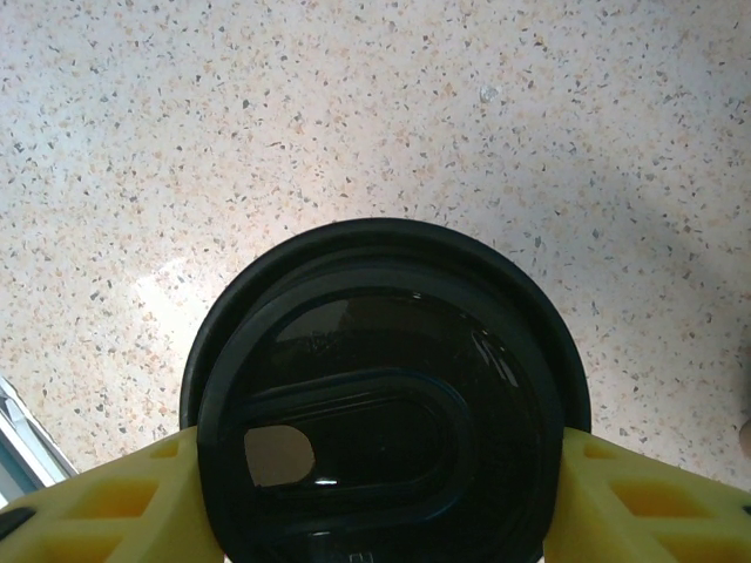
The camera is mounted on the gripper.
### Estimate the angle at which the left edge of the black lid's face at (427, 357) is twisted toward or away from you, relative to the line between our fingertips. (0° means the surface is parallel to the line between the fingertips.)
away from me by 5 deg

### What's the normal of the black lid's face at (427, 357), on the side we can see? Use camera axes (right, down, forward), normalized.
(-0.10, 0.03, -0.99)

